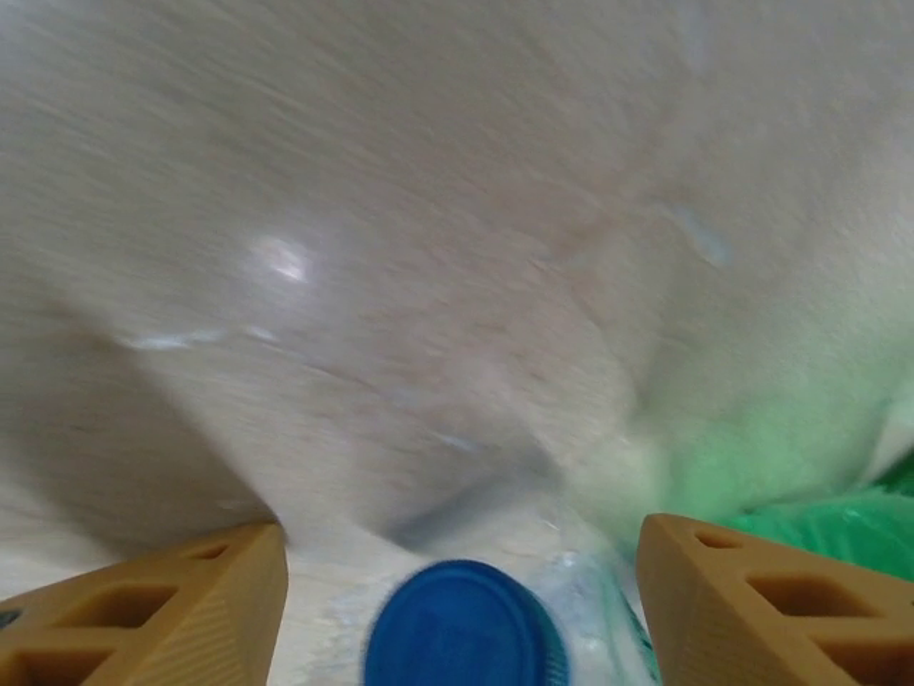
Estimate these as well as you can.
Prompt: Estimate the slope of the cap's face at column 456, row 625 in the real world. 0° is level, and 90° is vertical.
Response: 79 degrees

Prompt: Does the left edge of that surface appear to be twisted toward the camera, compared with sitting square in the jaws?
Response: no

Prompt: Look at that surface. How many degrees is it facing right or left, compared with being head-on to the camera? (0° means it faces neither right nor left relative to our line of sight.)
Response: 11 degrees left

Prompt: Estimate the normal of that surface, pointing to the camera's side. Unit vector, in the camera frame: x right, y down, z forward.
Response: [-0.19, -0.46, -0.87]

